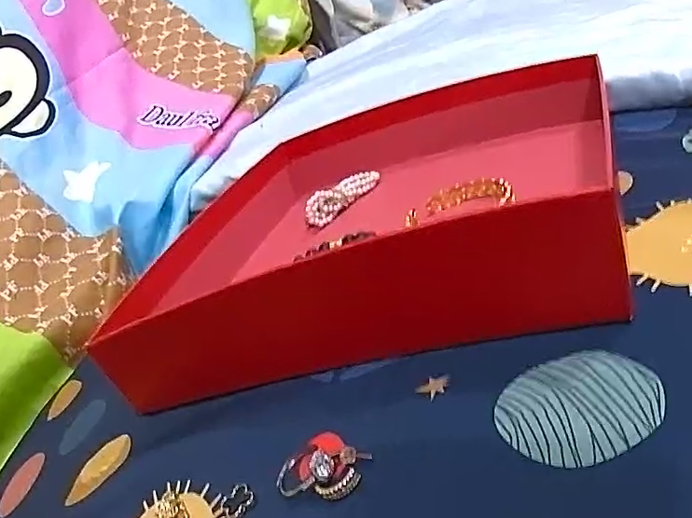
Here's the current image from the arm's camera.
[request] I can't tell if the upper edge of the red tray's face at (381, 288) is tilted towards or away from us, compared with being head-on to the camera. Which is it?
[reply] Towards us
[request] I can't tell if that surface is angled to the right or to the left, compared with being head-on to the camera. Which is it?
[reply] To the left
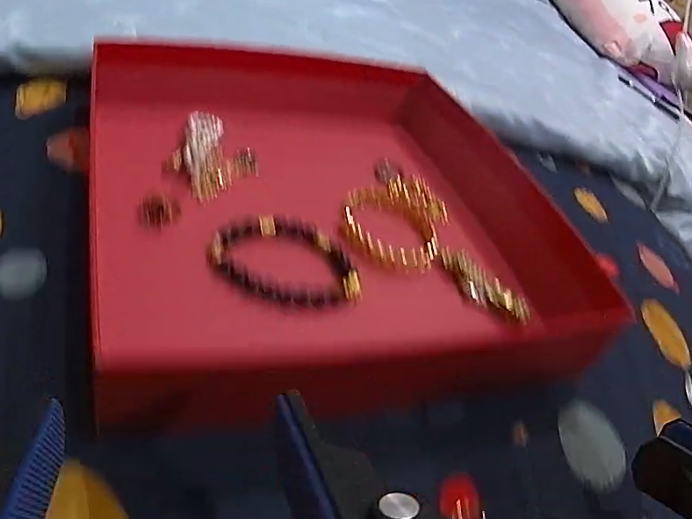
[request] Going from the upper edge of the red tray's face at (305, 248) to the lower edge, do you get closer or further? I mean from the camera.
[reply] Closer
